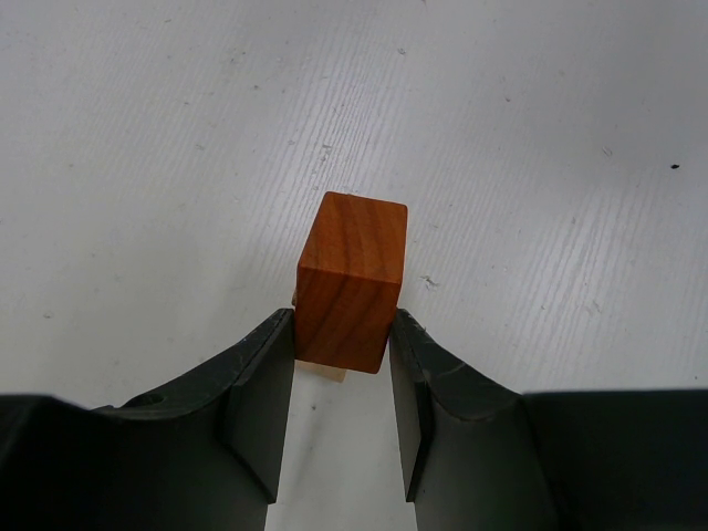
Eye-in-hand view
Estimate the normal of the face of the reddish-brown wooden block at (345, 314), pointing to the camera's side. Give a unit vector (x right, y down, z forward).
x=-0.14, y=0.58, z=-0.80

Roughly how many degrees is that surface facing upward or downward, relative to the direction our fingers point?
Up by 15 degrees

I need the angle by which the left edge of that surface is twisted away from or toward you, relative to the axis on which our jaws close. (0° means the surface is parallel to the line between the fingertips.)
Away by 8 degrees

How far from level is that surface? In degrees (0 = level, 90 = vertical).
42 degrees

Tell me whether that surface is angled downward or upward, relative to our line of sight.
Down

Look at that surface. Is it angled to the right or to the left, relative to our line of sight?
Left

